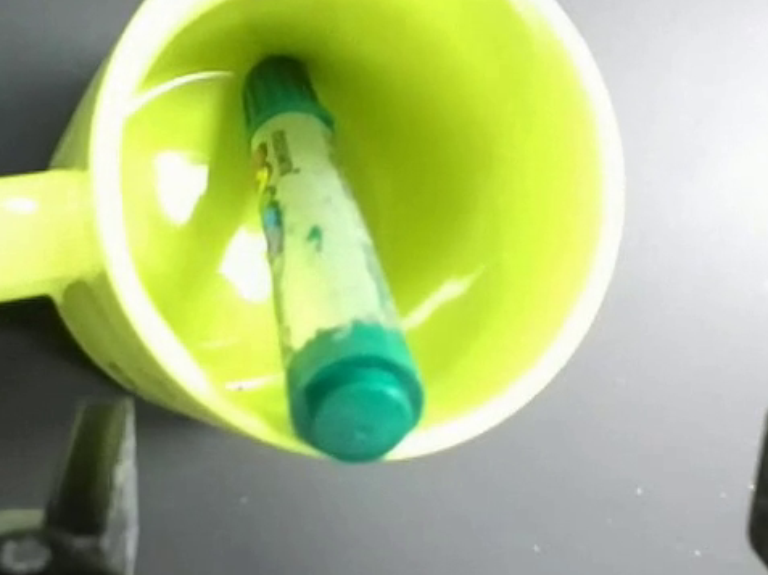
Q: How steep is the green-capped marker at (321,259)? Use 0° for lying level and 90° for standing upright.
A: 53°
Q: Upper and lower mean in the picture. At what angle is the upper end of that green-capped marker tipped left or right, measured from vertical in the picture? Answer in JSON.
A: {"direction": "left", "degrees": 14}
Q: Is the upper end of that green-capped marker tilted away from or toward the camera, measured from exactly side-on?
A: Away
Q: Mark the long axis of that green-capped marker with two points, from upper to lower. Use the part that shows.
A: (270,56) and (372,460)
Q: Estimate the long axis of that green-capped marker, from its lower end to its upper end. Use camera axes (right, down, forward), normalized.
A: (-0.18, -0.55, 0.81)
